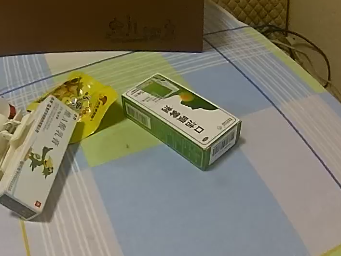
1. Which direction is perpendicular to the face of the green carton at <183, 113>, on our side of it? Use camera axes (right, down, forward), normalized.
(-0.02, -0.72, -0.69)
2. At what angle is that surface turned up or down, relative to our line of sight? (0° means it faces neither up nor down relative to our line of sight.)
up by 48°
